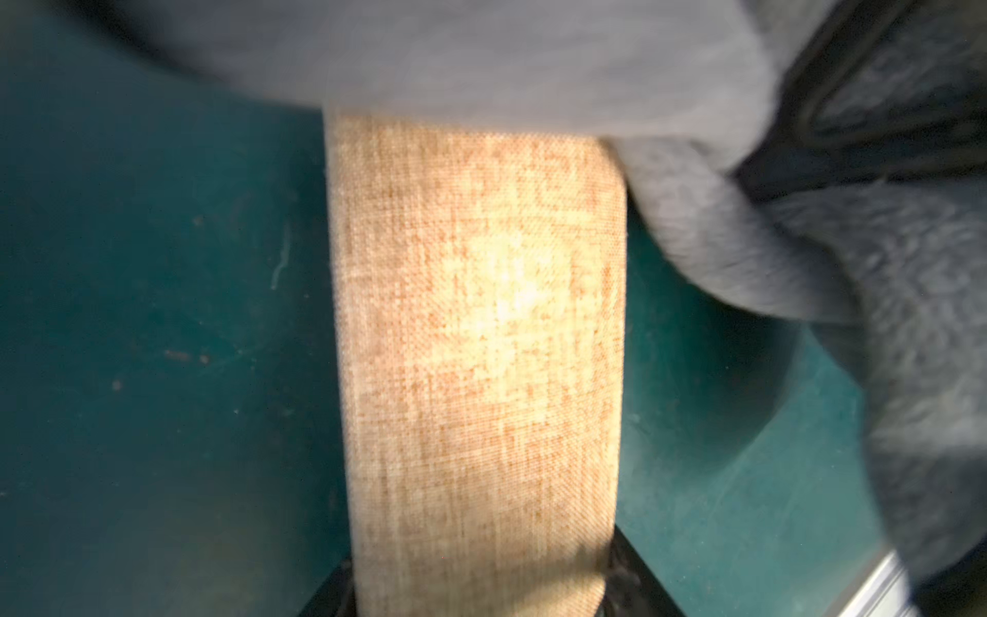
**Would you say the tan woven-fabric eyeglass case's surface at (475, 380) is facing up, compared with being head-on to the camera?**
No

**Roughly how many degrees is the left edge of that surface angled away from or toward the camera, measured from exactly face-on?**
11° toward

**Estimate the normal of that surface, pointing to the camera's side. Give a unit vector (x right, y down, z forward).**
(0.23, 0.18, -0.96)

